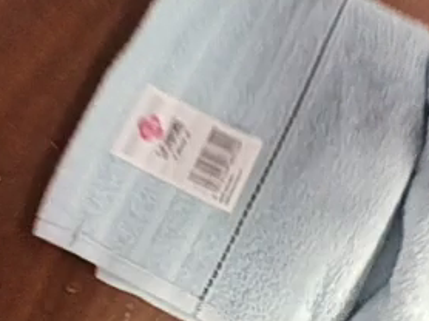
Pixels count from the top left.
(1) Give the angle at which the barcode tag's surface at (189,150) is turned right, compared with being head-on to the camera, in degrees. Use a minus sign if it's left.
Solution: 6
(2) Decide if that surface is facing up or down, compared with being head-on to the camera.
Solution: up
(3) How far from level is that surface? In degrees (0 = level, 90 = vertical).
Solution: 5 degrees
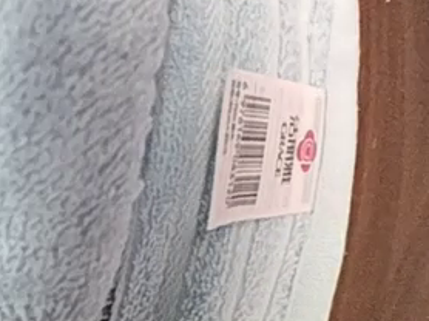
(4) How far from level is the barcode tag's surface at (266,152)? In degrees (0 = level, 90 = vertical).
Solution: 5 degrees
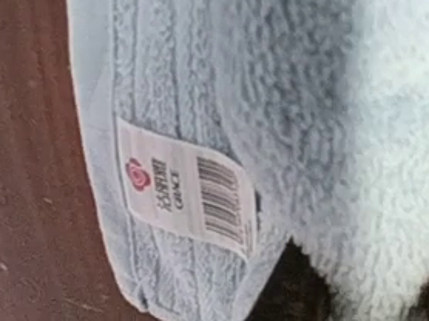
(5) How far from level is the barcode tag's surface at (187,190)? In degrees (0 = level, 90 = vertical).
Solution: 11 degrees
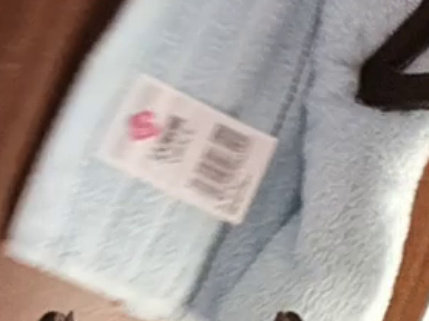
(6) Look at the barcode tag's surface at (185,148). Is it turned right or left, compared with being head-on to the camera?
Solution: right
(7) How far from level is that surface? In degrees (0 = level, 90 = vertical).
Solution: 7 degrees
